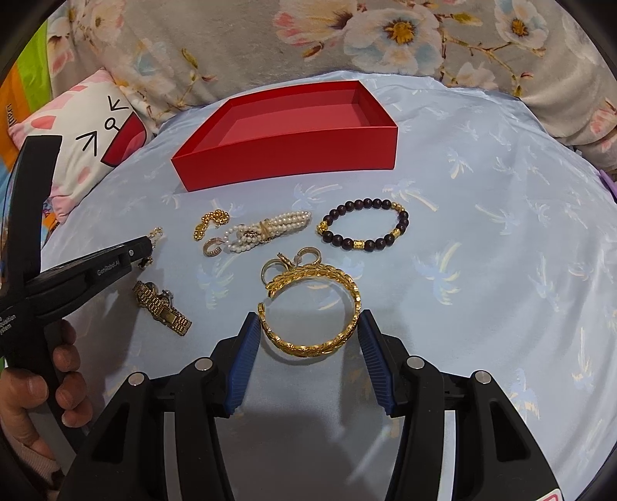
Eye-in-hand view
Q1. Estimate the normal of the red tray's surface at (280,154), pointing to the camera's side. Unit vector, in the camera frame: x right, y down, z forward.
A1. [-0.02, 0.79, -0.62]

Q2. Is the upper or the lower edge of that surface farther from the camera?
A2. the lower edge

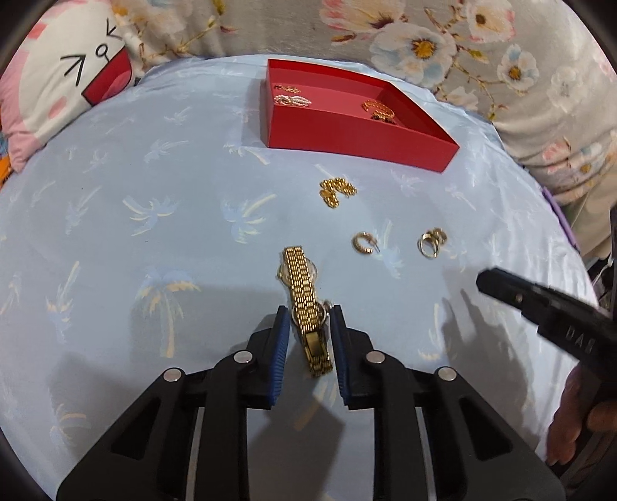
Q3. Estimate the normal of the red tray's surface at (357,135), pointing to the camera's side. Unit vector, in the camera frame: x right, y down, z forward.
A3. [0.16, 0.85, -0.51]

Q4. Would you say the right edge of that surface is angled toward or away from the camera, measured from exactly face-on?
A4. away from the camera

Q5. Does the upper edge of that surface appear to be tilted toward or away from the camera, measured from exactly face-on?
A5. toward the camera

